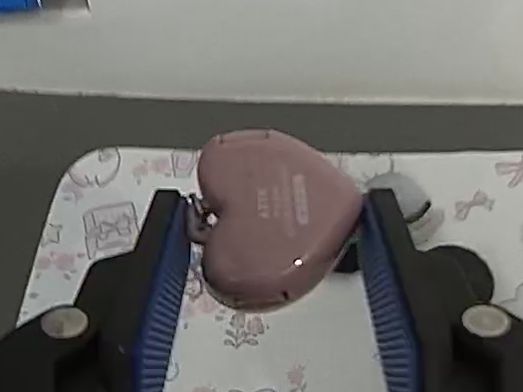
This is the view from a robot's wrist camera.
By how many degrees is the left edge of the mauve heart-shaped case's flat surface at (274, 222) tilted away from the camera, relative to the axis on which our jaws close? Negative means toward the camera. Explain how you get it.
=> Normal (right, down, forward): x=0.02, y=-0.46, z=-0.89
Line between the fingertips: x=1.00, y=0.01, z=-0.01
Result: -1
